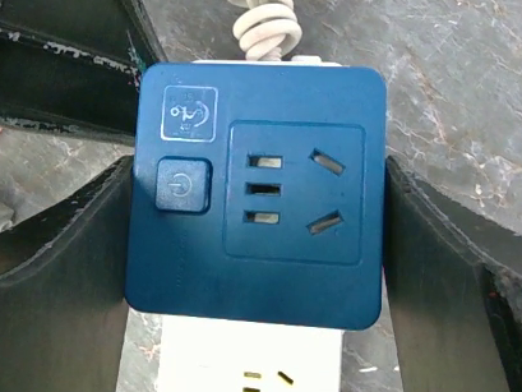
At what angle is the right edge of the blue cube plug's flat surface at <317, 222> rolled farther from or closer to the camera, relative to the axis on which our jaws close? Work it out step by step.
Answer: Normal (right, down, forward): x=-0.12, y=-0.01, z=-0.99
Line between the fingertips: x=1.00, y=0.00, z=-0.01
Result: 6° closer to the camera
